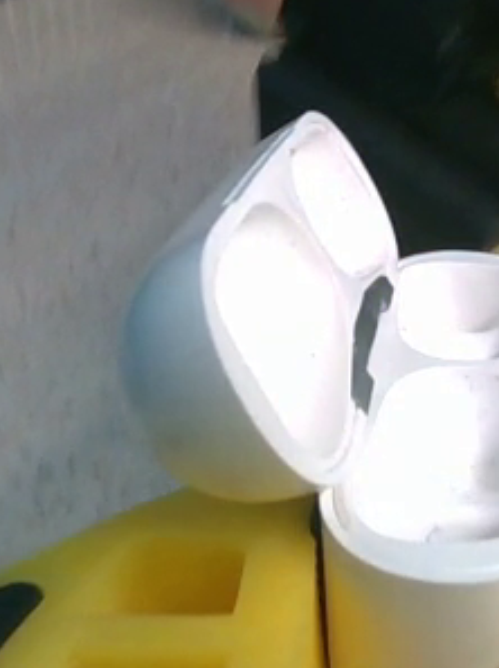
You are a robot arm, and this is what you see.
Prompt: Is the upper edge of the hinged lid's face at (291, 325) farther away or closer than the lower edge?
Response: farther away

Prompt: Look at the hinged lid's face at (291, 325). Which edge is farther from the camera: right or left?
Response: right

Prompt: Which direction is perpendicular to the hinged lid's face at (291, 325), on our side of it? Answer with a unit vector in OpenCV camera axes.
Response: (0.82, -0.38, -0.42)

